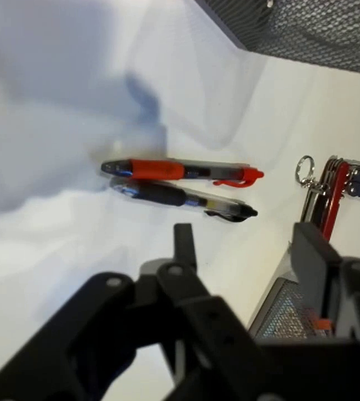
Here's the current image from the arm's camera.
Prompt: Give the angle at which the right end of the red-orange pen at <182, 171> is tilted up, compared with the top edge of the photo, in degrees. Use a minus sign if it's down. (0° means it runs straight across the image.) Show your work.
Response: Ends: right <263, 176>; left <101, 165>
Result: -4

